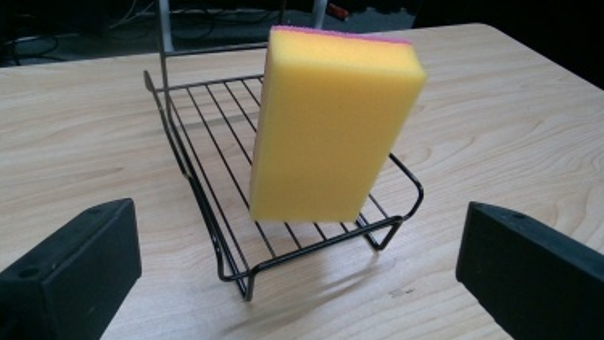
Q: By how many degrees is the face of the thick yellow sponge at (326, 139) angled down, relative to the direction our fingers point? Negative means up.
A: 30
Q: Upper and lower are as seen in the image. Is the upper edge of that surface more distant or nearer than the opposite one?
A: nearer
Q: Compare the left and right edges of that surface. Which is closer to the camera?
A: the left edge
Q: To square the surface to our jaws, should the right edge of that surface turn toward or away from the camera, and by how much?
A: turn it 3° toward the camera
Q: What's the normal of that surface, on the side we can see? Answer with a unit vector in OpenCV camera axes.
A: [0.13, 0.70, -0.71]
